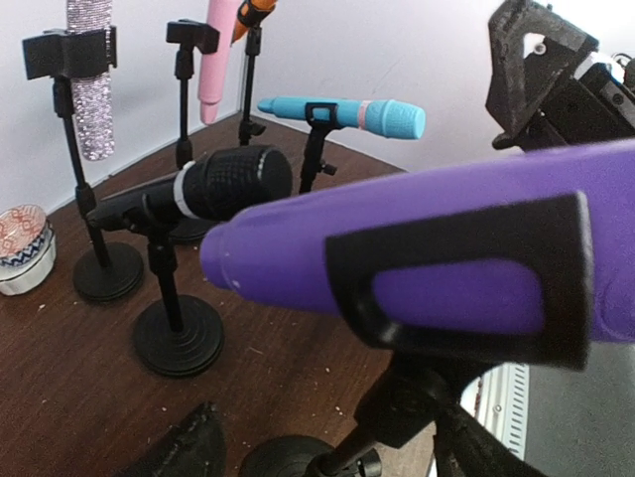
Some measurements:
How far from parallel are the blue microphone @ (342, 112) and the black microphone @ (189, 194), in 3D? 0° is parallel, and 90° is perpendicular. 23°.
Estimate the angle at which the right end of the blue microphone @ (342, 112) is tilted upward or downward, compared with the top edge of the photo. Downward by 7°.
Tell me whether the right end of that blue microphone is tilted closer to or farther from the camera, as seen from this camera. Closer to the camera.
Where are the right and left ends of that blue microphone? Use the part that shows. (425, 125) and (258, 105)
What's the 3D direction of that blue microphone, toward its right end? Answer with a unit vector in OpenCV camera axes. (0.81, 0.29, -0.50)
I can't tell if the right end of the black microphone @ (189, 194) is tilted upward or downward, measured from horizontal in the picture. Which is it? Upward.
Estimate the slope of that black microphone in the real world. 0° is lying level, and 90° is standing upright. 32°.
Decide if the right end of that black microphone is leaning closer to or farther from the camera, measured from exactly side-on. Closer to the camera.
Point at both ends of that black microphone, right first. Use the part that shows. (290, 167) and (90, 228)
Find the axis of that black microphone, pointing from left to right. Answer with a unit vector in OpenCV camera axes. (0.88, -0.10, -0.47)
